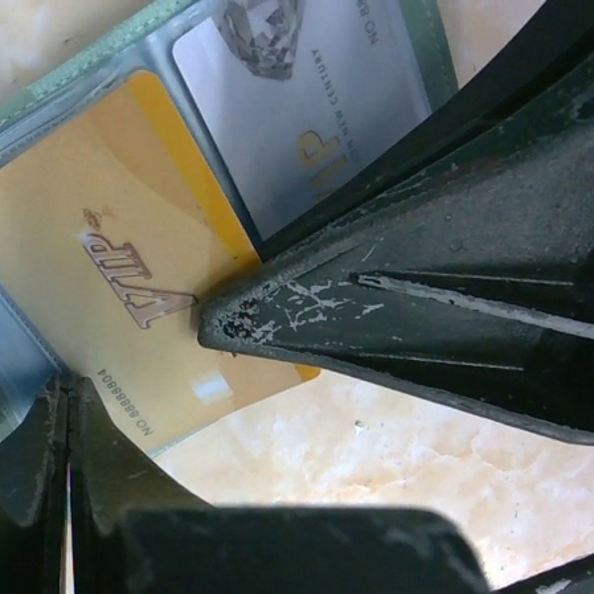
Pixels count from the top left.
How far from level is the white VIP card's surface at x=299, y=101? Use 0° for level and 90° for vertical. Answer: 1°
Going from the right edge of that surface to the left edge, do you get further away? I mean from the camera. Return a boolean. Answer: false
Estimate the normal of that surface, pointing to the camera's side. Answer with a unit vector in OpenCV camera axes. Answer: [0.60, 0.14, -0.79]
